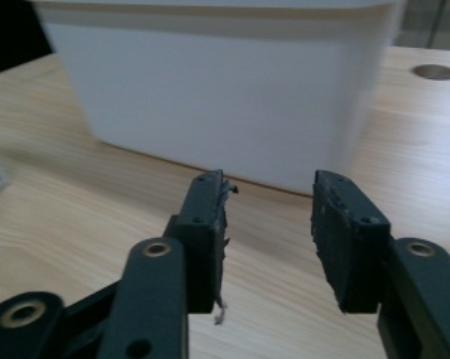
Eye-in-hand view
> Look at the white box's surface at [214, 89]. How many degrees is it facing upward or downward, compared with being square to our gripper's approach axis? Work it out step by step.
Normal (right, down, forward): [-0.47, 0.62, -0.63]
Fingers: [0.05, -0.31, 0.95]
Result: 26° downward.
